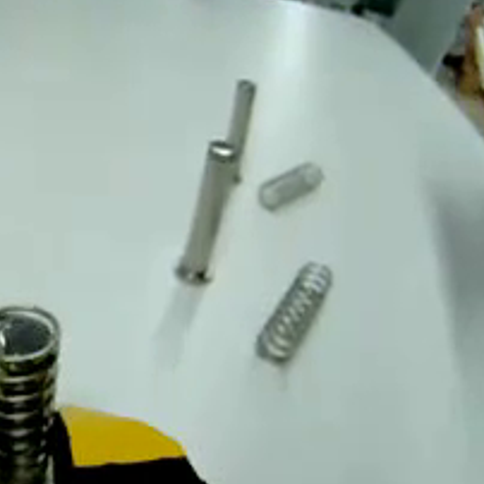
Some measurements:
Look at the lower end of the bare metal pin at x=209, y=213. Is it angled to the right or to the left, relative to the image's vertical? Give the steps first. Ends: lower x=190, y=283; upper x=225, y=142
Result: to the left
